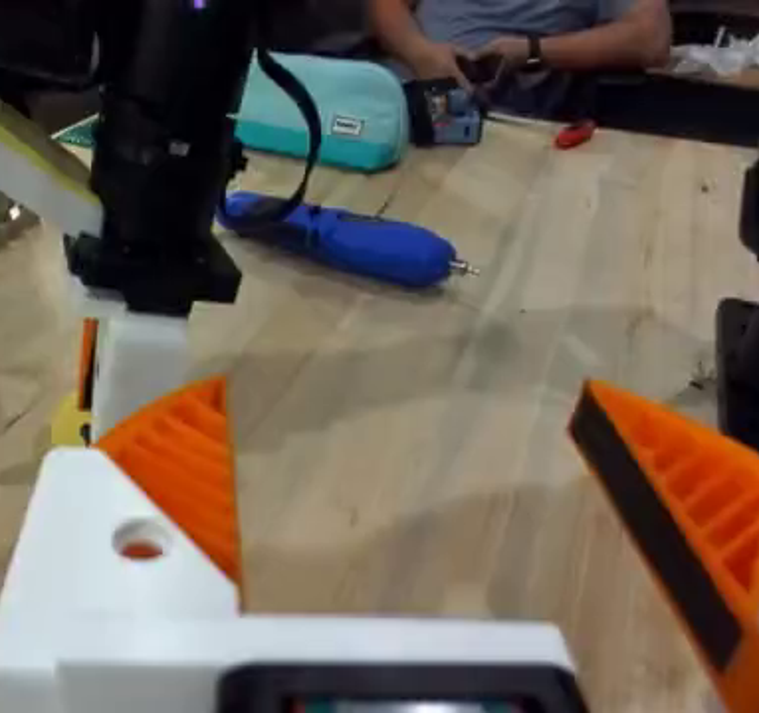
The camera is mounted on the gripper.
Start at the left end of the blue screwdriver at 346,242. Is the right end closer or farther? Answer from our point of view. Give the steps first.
Ends: right 477,270; left 219,214
Axis, left to right (right, down, forward): [0.89, 0.28, -0.35]
Result: closer

